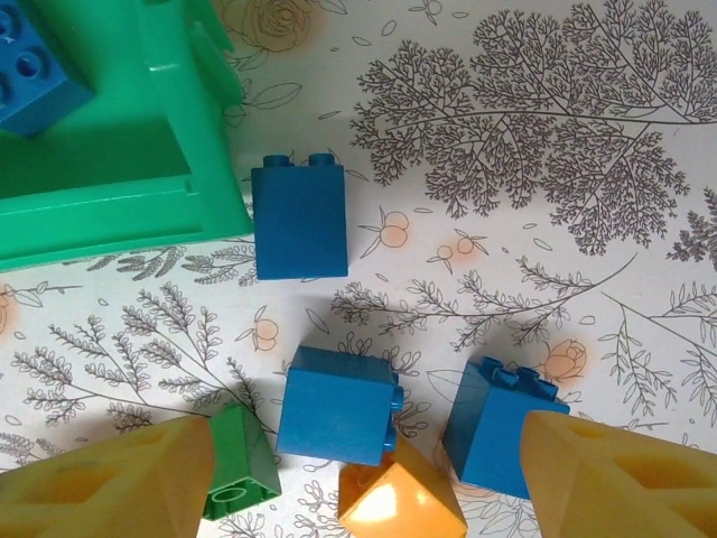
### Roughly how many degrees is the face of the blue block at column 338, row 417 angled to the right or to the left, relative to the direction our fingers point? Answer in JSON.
{"direction": "right", "degrees": 1}

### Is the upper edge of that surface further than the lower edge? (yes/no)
No.

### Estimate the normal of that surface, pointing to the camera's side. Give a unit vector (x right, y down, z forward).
(0.02, 0.09, -1.00)

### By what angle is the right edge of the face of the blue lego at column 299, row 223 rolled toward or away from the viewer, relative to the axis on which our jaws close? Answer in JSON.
{"direction": "away", "degrees": 2}

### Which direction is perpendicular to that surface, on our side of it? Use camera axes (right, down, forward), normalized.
(0.03, 0.08, -1.00)

